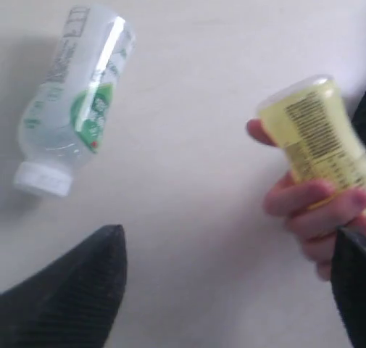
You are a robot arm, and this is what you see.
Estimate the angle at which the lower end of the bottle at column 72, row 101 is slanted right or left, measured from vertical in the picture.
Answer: Left by 20°.
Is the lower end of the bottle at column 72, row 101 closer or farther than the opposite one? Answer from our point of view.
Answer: Closer.
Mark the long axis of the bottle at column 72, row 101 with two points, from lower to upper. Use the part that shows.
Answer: column 38, row 195 and column 106, row 8
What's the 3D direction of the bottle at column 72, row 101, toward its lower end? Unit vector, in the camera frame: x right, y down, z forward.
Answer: [-0.23, 0.94, -0.24]
